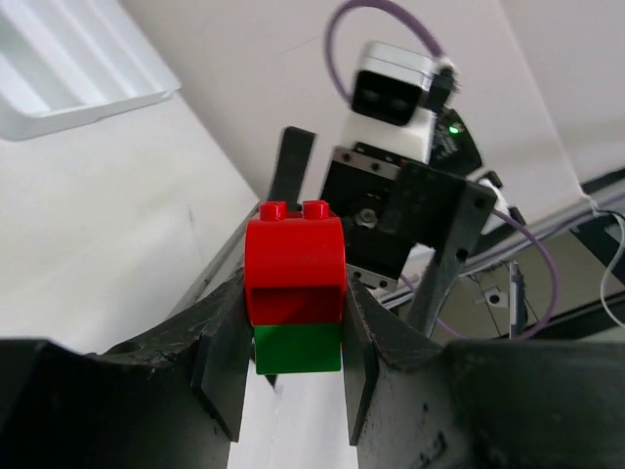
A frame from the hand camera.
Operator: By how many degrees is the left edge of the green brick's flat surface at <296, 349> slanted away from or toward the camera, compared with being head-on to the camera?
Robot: Away by 3 degrees.
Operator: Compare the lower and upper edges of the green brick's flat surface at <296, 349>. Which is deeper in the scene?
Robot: Lower.
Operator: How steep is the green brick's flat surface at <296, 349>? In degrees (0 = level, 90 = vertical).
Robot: 76 degrees.
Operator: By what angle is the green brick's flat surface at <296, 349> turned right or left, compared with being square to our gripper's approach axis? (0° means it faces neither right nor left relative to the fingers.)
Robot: 0 degrees.
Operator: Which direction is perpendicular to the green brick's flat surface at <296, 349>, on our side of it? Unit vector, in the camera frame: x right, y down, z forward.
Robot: (-0.01, 0.24, -0.97)
